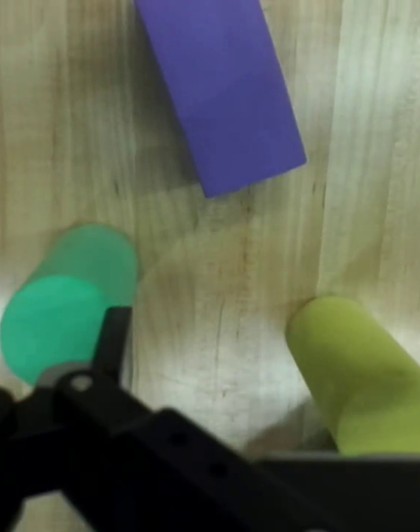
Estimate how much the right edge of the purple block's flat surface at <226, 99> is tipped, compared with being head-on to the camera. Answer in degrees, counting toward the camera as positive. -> -5
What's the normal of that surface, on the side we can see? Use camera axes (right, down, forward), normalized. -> (0.06, 0.25, -0.97)
